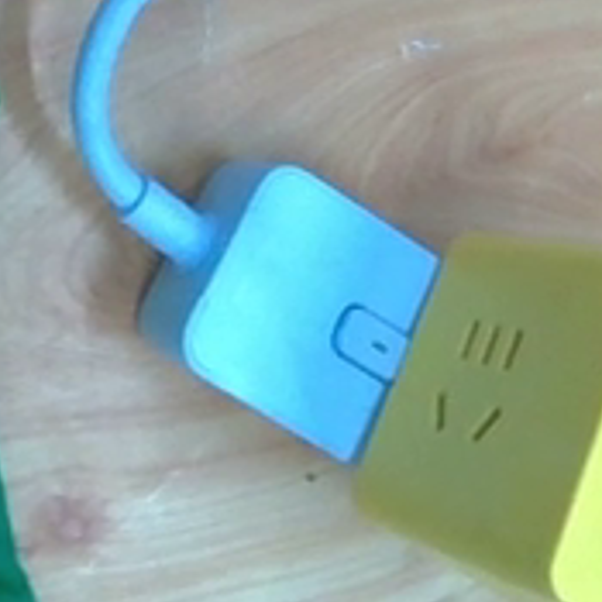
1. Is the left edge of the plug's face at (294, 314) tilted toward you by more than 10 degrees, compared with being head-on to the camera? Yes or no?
yes
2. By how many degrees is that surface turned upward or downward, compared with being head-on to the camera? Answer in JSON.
{"direction": "down", "degrees": 10}
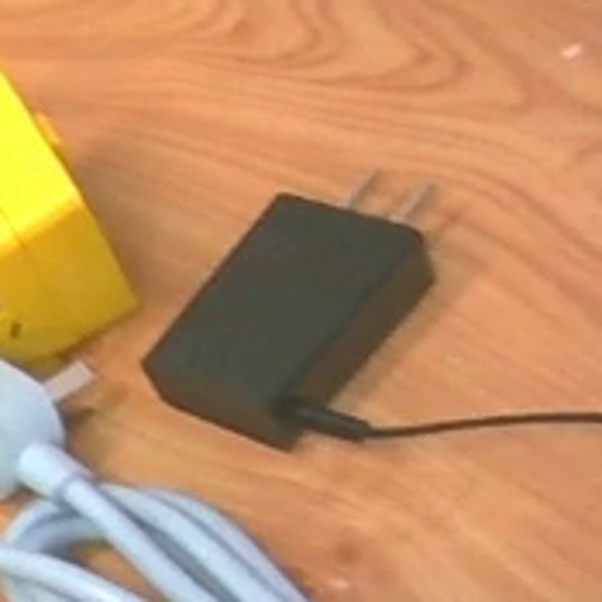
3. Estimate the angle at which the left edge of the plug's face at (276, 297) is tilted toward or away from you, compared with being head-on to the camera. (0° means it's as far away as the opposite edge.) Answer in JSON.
{"direction": "away", "degrees": 12}
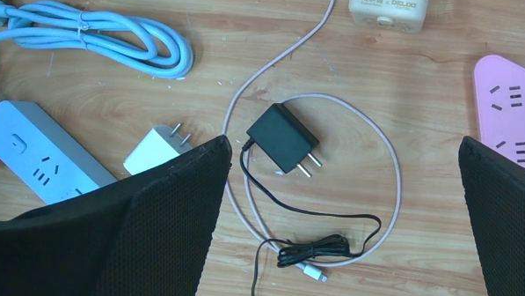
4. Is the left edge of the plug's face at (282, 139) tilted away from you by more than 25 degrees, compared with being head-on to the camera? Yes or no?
no
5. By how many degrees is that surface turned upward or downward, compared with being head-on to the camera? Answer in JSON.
{"direction": "down", "degrees": 4}
